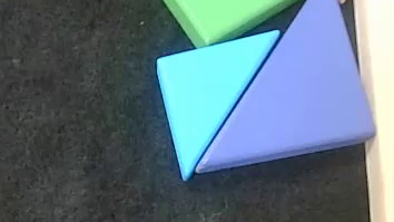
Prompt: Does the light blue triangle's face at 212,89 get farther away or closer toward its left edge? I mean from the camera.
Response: closer

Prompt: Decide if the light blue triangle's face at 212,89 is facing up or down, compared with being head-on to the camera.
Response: up

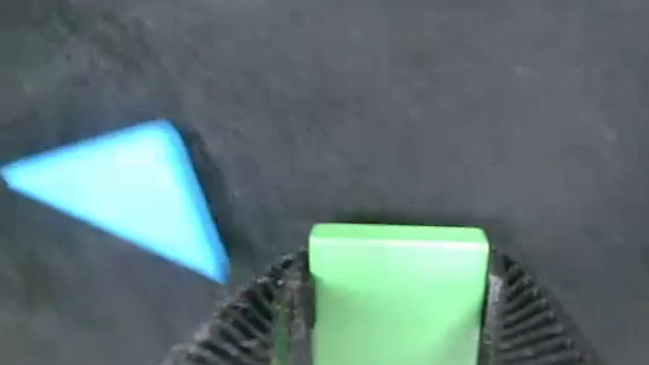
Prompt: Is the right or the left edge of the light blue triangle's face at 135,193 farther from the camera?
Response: left

